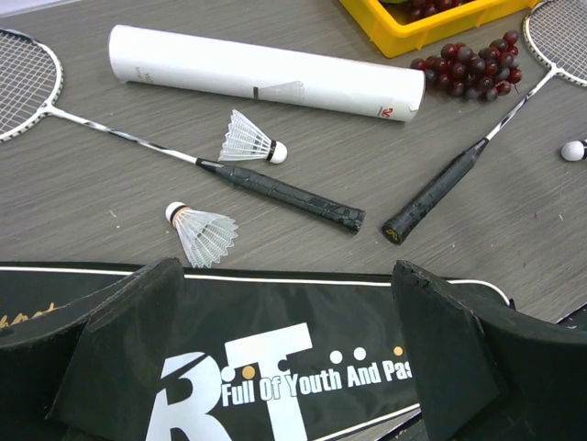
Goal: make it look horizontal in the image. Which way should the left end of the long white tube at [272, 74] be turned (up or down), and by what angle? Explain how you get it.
Ends: left [108, 48]; right [421, 100]
Result: turn it down by 9 deg
